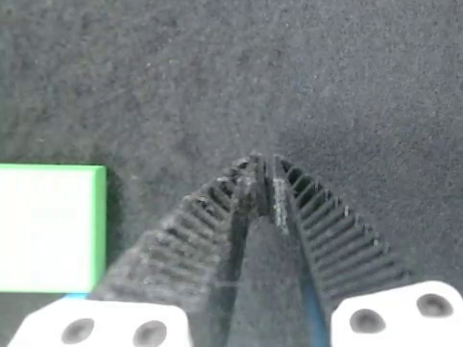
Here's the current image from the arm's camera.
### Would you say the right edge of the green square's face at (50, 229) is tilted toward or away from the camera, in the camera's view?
toward

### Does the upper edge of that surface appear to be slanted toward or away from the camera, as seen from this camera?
toward

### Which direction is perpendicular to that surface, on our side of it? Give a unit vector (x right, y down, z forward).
[-0.08, 0.14, -0.99]

